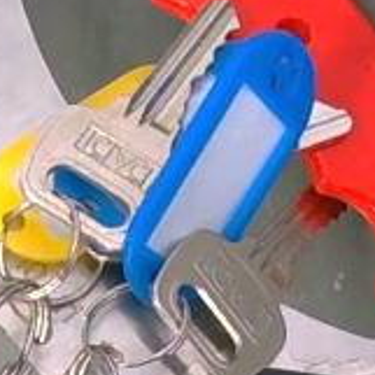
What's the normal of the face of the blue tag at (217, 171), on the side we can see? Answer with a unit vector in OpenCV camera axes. (0.39, 0.02, -0.92)
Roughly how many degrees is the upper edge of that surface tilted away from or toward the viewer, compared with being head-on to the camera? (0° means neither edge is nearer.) toward by 1 degree
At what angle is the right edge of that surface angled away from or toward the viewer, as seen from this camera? away by 25 degrees
